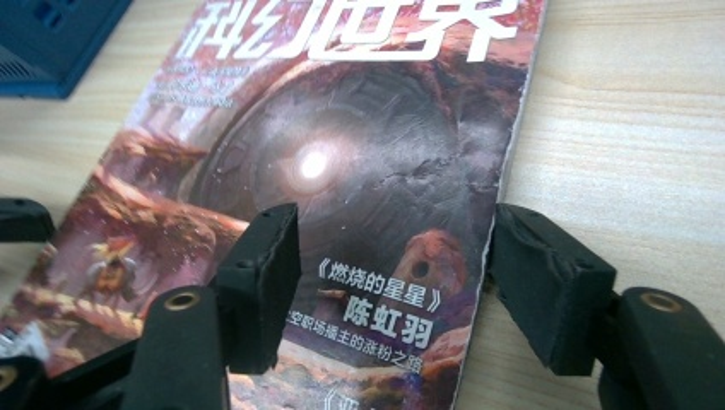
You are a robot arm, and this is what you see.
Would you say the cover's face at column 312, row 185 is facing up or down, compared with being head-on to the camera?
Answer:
up
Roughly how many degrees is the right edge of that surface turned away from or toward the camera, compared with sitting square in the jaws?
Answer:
19° toward
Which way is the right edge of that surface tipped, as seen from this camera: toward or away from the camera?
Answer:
toward
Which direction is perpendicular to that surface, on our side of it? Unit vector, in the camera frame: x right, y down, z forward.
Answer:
[-0.32, -0.41, -0.85]
